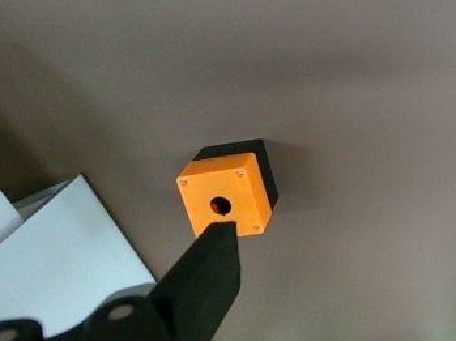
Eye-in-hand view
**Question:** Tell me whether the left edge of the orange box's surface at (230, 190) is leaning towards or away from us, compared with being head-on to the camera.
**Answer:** away from us

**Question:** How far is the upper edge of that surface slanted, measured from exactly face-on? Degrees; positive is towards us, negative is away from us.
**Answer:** 32

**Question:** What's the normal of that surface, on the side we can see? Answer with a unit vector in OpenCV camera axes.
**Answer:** (-0.32, 0.47, -0.82)

